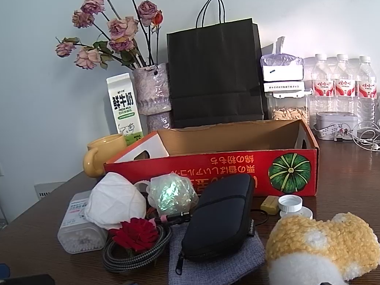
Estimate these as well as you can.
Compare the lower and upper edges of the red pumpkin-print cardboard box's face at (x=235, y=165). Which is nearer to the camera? upper
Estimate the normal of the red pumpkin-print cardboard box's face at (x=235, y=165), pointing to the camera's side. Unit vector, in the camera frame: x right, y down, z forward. [-0.27, 0.29, -0.92]
